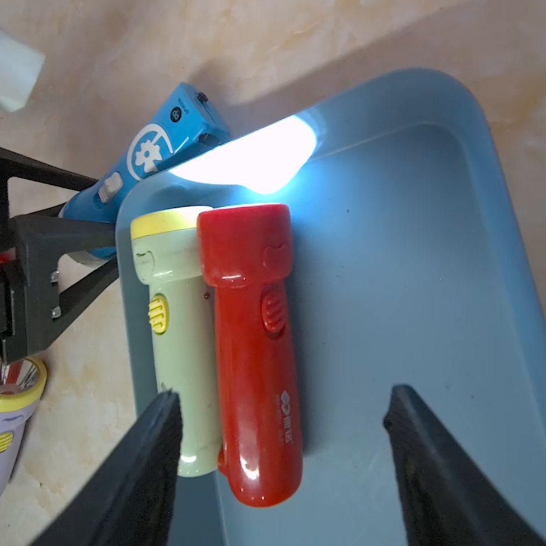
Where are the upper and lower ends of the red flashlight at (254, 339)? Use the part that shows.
(244, 205) and (267, 506)
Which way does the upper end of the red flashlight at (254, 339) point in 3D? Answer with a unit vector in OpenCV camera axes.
x=-0.09, y=-0.98, z=-0.15
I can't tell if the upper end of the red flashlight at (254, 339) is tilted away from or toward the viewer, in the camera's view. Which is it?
Toward
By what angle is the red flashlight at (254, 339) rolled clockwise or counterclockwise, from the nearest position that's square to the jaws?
CCW by 6°
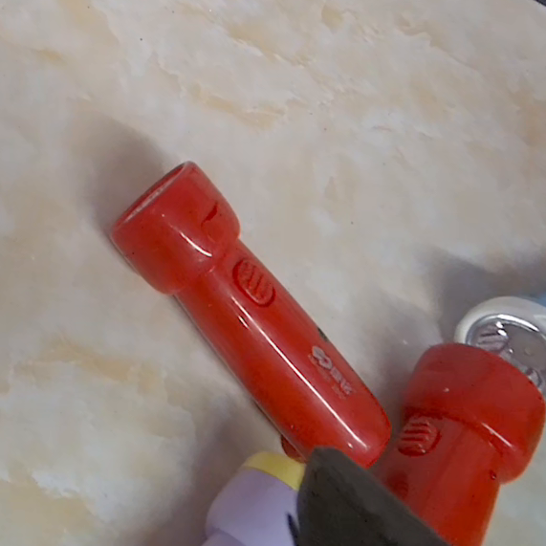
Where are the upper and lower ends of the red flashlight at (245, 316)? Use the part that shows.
(146, 192) and (366, 467)
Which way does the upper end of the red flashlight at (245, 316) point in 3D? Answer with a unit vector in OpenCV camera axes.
x=-0.59, y=-0.74, z=-0.32
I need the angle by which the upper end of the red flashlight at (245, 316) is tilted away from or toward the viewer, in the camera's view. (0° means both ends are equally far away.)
Toward by 21°
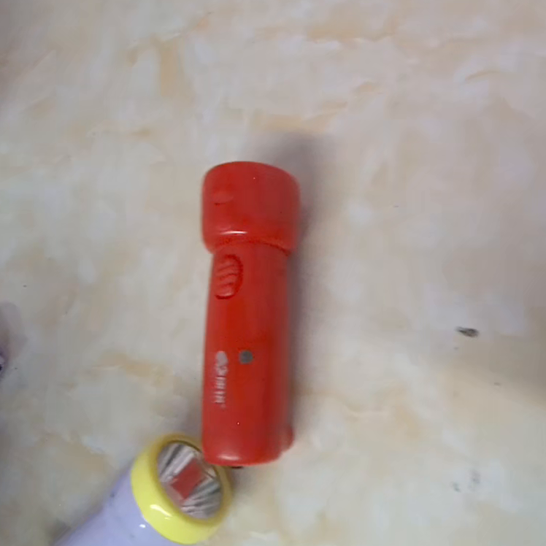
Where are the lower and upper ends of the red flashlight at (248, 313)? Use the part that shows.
(244, 465) and (251, 162)
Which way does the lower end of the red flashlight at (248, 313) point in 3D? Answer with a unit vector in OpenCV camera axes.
x=-0.02, y=0.98, z=-0.22
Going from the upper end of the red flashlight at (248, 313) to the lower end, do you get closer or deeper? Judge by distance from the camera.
Closer
